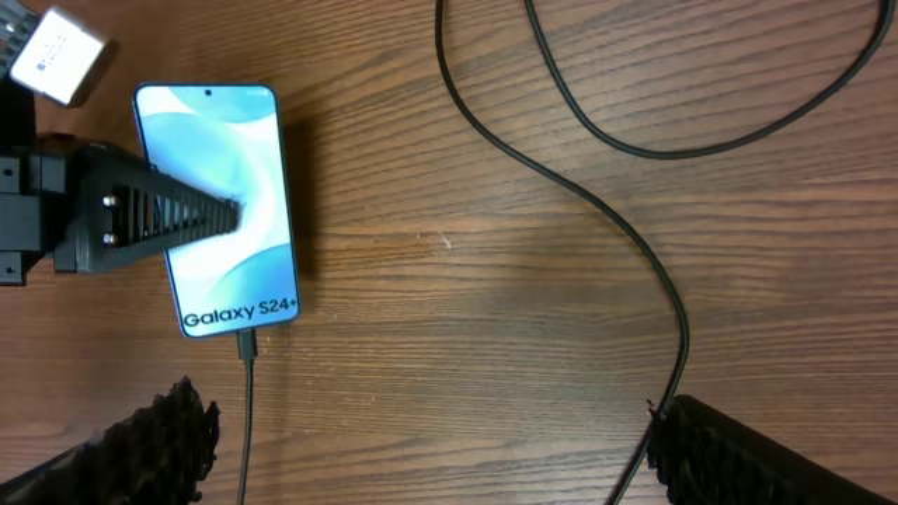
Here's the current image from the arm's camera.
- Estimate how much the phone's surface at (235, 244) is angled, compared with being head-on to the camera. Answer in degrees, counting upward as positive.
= -14
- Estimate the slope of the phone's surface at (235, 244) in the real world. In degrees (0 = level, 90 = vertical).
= 39 deg.
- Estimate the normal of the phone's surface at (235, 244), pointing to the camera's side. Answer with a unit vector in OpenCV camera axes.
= (0.39, 0.26, -0.88)
